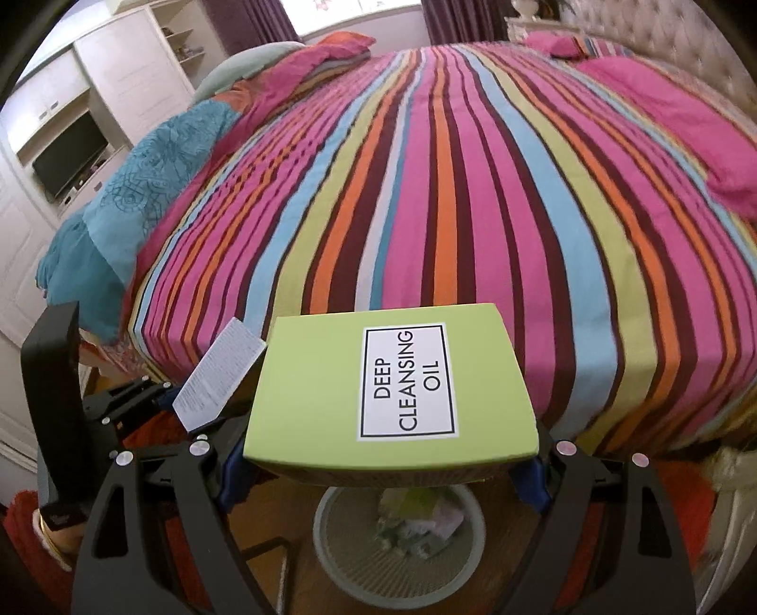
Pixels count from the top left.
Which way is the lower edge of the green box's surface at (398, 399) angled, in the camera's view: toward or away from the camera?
Toward.
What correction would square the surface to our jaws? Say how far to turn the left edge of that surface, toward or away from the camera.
Turn it 6 deg toward the camera.
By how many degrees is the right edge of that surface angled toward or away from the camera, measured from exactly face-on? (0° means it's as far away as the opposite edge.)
3 deg toward.
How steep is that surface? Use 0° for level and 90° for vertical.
14 deg.
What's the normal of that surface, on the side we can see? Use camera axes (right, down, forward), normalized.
(-0.11, -0.68, -0.73)
